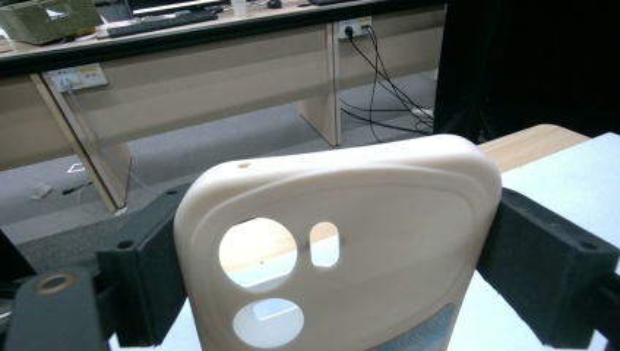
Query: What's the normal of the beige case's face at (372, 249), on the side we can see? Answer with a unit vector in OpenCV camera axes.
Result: [0.14, 0.38, -0.92]
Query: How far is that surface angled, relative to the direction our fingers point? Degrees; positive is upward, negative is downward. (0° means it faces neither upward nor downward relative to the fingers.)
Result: -5
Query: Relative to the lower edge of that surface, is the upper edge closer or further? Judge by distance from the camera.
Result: closer
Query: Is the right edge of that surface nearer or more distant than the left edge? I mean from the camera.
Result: more distant
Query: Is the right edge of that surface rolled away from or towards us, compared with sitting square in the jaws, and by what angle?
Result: away by 8 deg
